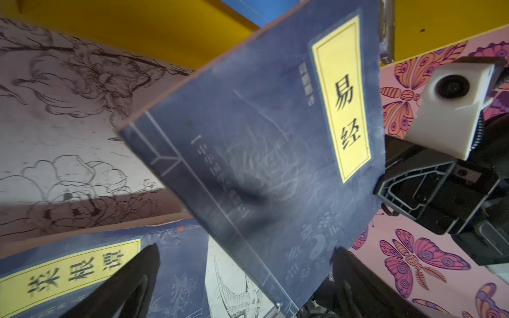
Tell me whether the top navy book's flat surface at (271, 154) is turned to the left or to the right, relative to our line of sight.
Right

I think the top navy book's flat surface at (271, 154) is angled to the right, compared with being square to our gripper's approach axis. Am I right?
Yes

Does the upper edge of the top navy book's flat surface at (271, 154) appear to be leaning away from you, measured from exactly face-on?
No

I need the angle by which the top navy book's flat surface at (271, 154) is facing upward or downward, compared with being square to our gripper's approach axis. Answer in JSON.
{"direction": "up", "degrees": 6}

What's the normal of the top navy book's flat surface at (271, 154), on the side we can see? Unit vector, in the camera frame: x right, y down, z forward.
[0.51, 0.33, -0.79]

